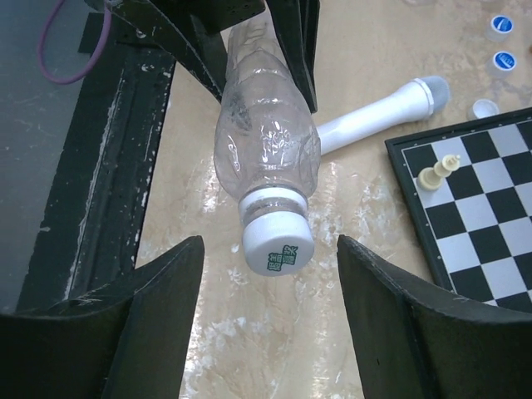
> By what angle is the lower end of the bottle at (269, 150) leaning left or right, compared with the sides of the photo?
Right by 6 deg
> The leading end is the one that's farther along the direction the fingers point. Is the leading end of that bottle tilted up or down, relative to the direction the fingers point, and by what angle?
Up by 11 deg
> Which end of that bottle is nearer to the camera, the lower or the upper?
The lower end
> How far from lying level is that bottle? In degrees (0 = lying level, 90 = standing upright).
13 deg
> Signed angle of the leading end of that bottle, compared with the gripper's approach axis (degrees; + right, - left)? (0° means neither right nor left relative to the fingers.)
-5
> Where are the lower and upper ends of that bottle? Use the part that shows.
(281, 275) and (255, 11)
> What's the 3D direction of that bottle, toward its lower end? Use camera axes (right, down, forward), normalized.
(0.08, 0.87, -0.49)
